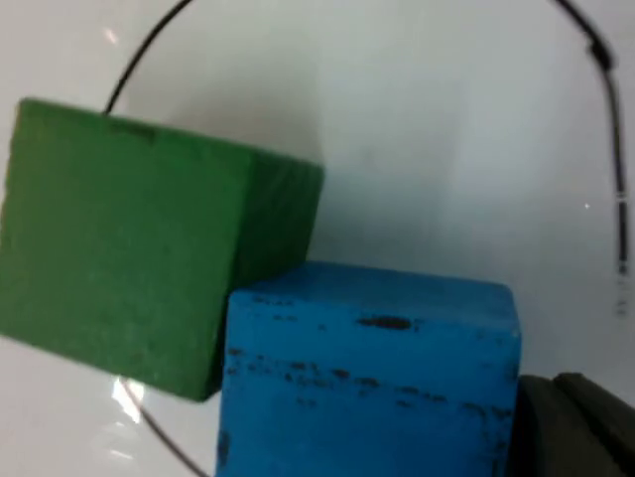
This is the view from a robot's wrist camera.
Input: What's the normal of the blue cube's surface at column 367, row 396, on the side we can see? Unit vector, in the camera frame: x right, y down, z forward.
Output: x=-0.23, y=0.01, z=-0.97
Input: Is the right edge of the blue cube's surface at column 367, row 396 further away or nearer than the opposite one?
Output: nearer
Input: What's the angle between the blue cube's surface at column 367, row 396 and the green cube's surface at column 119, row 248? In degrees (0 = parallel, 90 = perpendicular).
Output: 3°
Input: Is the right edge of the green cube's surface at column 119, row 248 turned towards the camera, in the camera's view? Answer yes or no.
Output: yes
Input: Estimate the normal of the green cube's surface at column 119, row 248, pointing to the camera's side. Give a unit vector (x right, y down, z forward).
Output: x=-0.29, y=0.00, z=-0.96
